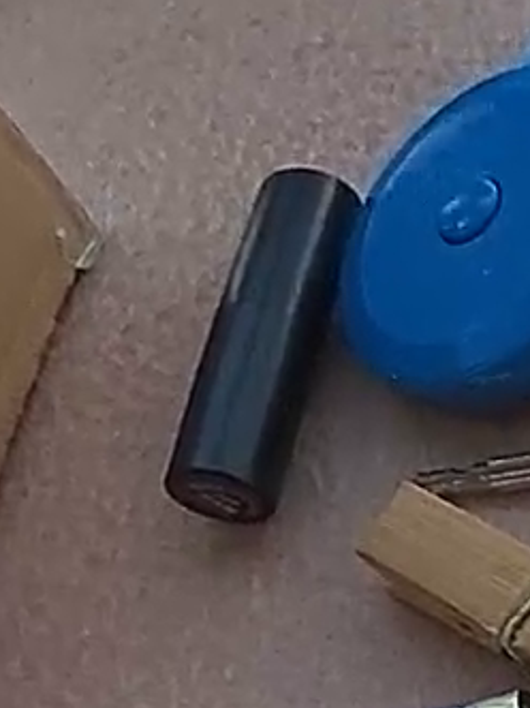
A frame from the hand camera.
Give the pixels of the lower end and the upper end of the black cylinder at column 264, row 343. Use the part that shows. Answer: column 213, row 518 and column 323, row 171
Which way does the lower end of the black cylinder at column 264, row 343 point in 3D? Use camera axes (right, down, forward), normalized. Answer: (-0.25, 0.85, -0.47)
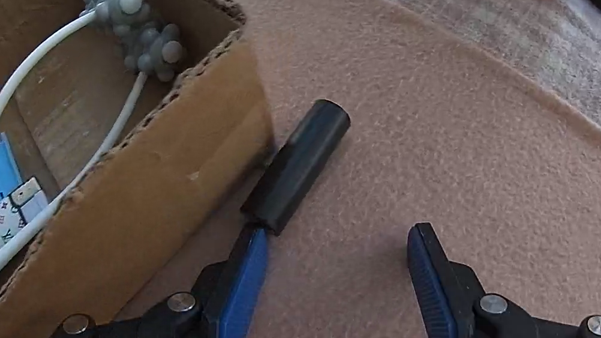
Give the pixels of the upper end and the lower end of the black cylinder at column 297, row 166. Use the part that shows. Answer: column 340, row 107 and column 254, row 226
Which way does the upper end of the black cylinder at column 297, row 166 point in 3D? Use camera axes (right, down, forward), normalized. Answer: (0.55, -0.77, 0.32)
